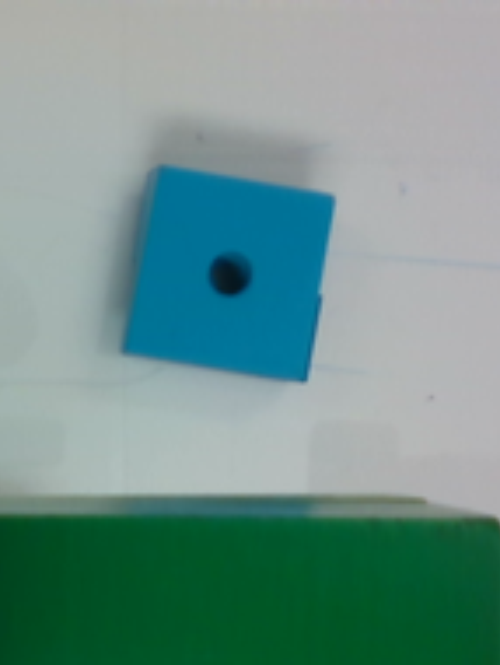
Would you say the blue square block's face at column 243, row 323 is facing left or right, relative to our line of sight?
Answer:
right
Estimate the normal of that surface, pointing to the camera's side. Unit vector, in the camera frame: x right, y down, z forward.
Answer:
(0.30, -0.02, -0.95)
